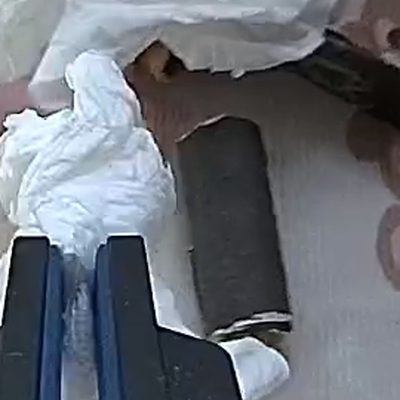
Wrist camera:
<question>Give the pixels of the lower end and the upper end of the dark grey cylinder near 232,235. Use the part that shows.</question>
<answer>250,353 and 212,117</answer>
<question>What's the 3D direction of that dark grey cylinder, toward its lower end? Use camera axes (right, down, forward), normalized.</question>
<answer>(0.12, 0.81, -0.58)</answer>
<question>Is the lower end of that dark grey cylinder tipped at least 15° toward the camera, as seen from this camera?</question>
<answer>Yes.</answer>
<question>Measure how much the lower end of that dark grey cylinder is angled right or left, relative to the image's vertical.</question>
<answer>9° right.</answer>
